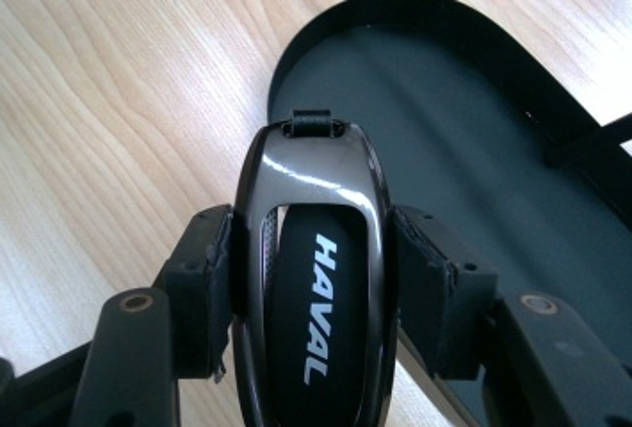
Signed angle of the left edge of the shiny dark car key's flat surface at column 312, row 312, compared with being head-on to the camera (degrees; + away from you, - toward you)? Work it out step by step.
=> Normal (right, down, forward): (0.05, -0.10, -0.99)
Result: -2
